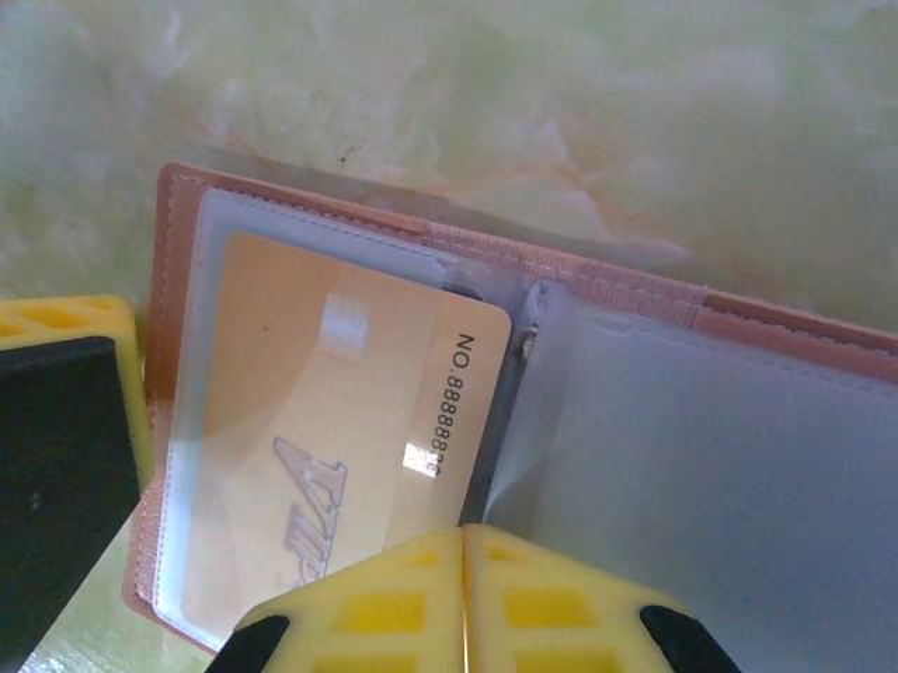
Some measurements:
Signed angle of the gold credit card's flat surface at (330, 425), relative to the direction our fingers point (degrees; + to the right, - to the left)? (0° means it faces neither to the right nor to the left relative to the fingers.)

-22

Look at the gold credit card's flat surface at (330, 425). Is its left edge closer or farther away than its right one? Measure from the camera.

Farther away.

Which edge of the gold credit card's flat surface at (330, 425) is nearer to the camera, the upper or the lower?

The upper edge.

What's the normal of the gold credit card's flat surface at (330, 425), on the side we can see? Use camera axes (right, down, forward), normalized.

[-0.37, 0.15, -0.92]

